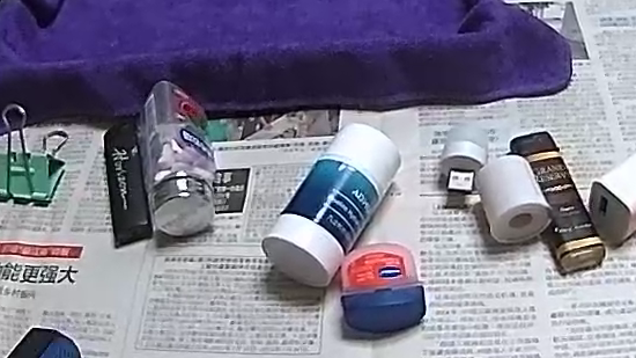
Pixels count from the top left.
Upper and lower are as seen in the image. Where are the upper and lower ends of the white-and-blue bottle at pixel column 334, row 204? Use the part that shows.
column 381, row 131 and column 286, row 278
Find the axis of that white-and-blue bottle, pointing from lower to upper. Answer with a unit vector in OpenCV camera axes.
[0.50, -0.73, 0.47]
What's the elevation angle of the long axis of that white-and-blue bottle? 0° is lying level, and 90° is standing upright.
2 degrees.
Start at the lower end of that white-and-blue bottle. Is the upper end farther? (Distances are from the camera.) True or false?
True.
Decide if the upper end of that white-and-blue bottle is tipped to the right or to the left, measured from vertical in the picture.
Right.
